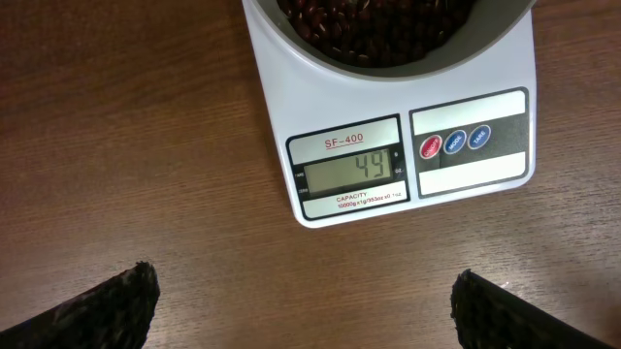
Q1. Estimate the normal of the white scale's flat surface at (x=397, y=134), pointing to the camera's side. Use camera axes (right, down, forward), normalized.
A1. [-0.01, 0.28, -0.96]

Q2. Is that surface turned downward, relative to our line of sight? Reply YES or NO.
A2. YES

